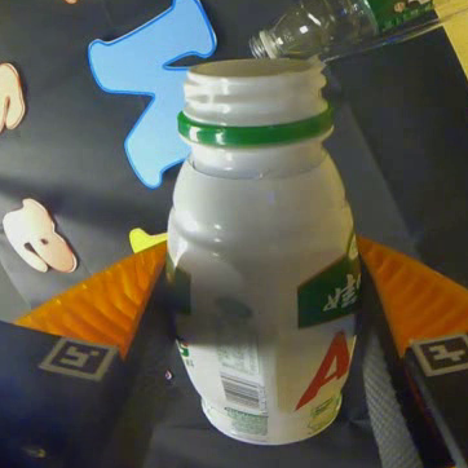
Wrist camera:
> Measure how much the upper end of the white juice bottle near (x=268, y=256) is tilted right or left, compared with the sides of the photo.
left by 4°
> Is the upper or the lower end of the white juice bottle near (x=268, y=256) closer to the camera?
upper
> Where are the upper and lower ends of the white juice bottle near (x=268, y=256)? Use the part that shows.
(x=254, y=59) and (x=284, y=443)
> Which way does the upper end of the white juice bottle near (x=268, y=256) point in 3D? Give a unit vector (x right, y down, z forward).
[-0.07, -0.92, -0.38]
